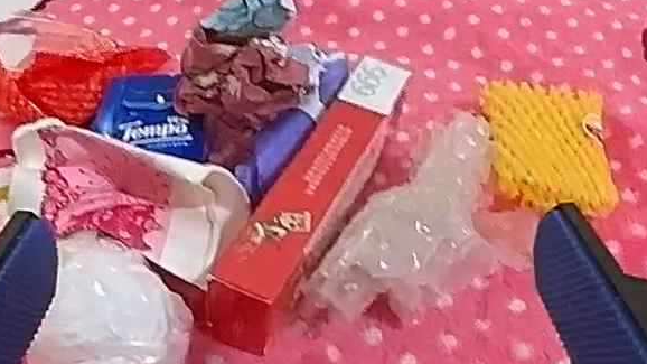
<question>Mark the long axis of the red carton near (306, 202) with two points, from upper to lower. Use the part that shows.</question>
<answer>(392, 62) and (218, 339)</answer>
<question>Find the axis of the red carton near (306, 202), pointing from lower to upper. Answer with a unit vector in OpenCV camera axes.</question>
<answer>(0.40, -0.66, 0.63)</answer>
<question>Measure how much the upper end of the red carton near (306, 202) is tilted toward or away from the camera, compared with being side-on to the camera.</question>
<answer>away from the camera by 40°</answer>
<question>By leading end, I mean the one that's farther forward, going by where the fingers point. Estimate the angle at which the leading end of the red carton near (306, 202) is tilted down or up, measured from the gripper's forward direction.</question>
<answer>up by 19°</answer>
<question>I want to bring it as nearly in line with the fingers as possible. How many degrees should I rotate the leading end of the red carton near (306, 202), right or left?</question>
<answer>turn it left by 27°</answer>
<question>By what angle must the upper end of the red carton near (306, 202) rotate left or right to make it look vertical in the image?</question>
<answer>turn it left by 32°</answer>
